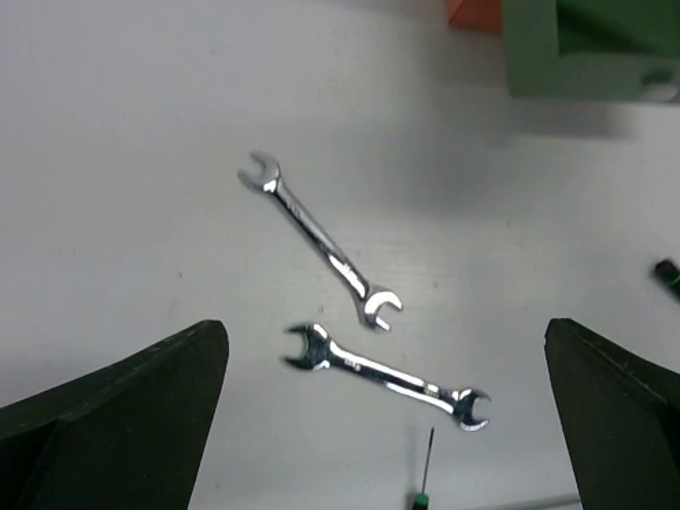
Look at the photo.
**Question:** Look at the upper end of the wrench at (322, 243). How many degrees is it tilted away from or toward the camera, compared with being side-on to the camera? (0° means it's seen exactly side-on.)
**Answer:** away by 3 degrees

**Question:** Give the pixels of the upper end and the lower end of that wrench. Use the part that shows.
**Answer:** (248, 155) and (394, 326)

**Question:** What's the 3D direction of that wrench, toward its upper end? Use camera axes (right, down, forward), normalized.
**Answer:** (-0.65, -0.76, 0.01)

